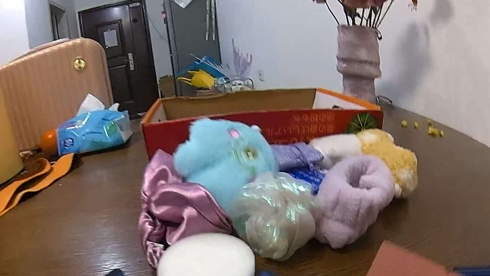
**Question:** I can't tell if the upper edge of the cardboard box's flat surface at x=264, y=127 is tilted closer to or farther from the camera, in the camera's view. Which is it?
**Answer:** closer

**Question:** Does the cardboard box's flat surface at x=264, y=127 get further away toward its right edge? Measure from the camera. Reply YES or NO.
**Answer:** YES

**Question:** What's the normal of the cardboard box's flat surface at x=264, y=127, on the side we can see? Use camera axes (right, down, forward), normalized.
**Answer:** [0.22, 0.28, -0.93]

